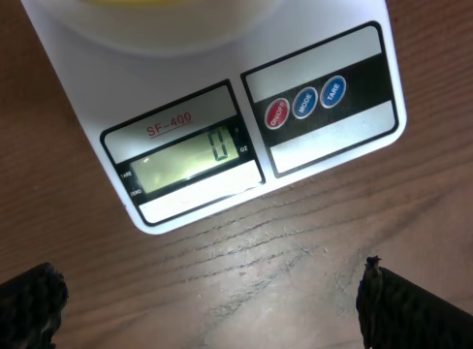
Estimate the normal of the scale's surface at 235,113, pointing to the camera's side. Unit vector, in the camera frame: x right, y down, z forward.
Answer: (0.13, 0.31, -0.94)
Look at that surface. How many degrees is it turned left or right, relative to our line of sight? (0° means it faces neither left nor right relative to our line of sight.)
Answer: 7° right.
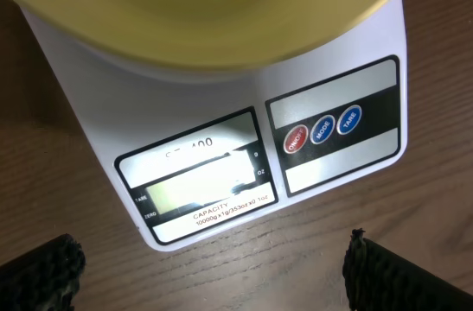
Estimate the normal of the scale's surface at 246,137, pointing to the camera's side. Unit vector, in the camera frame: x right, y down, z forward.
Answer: (0.25, 0.37, -0.89)
